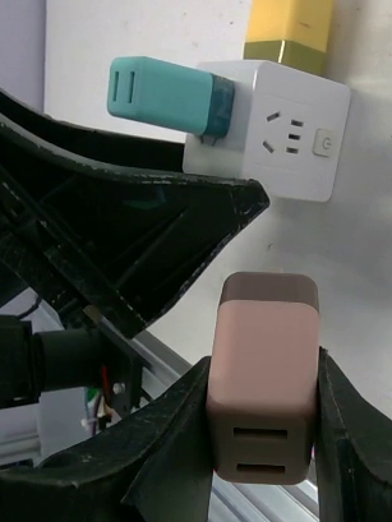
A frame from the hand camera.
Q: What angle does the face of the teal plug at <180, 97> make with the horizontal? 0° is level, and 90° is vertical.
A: 79°
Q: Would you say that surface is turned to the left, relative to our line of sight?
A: no
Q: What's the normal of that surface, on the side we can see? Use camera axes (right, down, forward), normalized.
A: (0.30, 0.25, -0.92)
